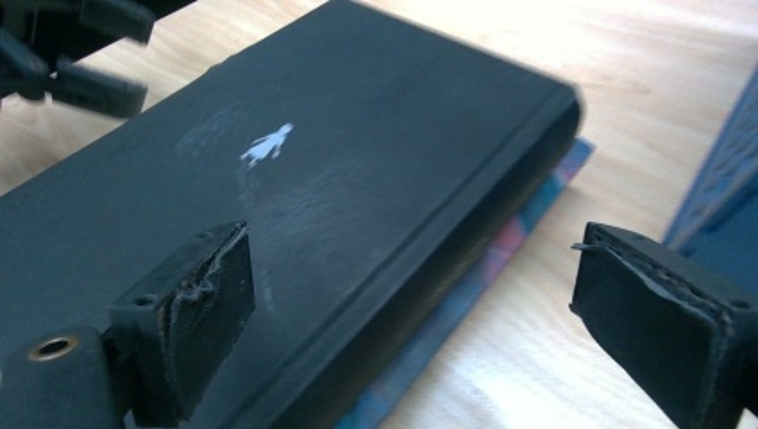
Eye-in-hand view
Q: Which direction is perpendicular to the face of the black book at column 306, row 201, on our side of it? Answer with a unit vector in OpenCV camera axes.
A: x=-0.11, y=-0.55, z=-0.83
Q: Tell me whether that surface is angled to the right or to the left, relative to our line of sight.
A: Left
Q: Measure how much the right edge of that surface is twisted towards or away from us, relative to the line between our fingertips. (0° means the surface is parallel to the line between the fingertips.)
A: 7° towards
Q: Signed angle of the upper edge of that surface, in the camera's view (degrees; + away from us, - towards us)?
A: 37
